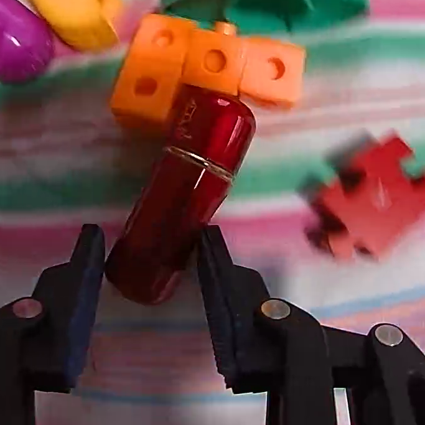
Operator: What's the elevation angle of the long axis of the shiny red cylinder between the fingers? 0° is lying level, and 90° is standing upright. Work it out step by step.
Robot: Ends: lower (129, 299); upper (228, 94)
Axis, upper to lower (right, down, forward): x=-0.43, y=0.89, z=0.14
Up: x=-0.03, y=0.00, z=-1.00
Result: 7°.
